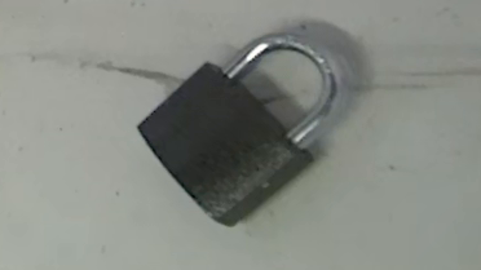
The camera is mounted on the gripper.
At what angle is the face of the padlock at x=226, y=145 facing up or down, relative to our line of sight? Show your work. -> Normal (right, down, forward): [-0.47, -0.19, -0.86]
Result: 12° up
